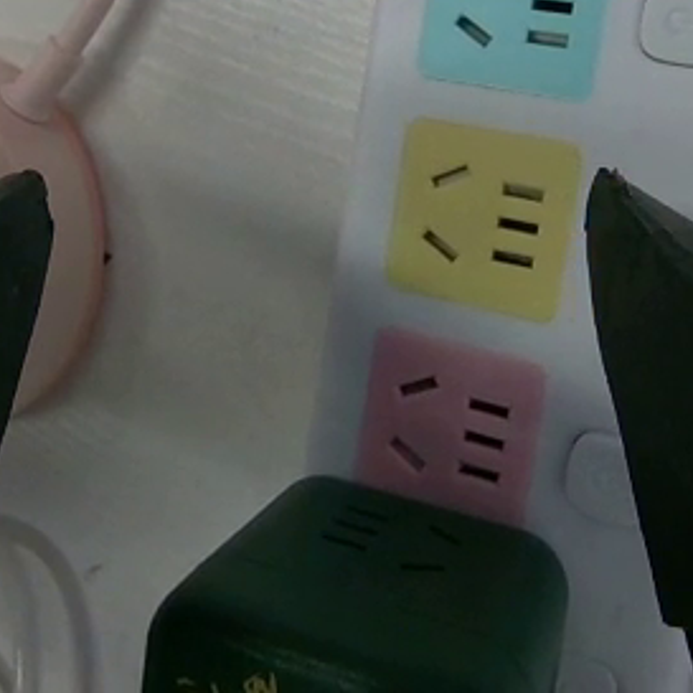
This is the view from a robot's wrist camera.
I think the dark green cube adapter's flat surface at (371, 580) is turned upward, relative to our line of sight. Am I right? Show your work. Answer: Normal (right, down, forward): (0.13, -0.95, -0.29)
Result: yes
